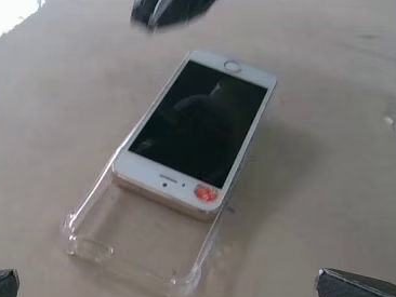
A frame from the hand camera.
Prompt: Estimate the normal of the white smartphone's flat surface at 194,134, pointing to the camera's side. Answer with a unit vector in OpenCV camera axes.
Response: (0.24, -0.70, -0.68)

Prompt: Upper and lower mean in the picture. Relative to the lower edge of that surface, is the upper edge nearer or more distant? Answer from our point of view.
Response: more distant

